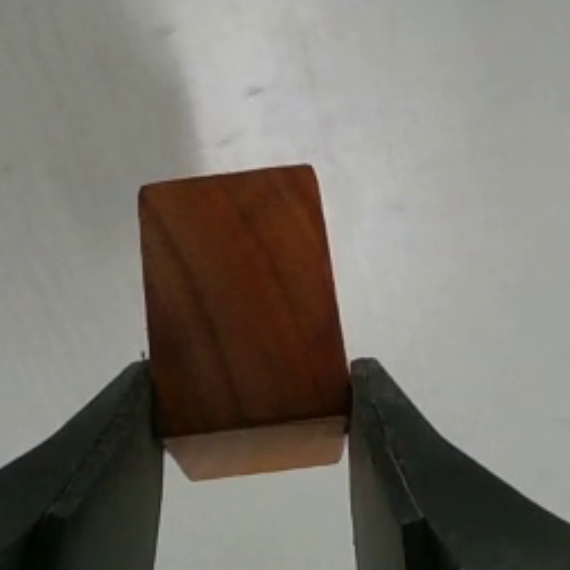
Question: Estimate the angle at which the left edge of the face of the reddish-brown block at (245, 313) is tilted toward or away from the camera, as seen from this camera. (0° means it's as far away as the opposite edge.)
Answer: Away by 3°

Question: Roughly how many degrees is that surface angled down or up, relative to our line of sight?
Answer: Up by 14°

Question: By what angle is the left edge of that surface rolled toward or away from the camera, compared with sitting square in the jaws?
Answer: Toward by 1°

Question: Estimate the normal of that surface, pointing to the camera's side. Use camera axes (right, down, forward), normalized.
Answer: [0.00, -0.27, -0.96]

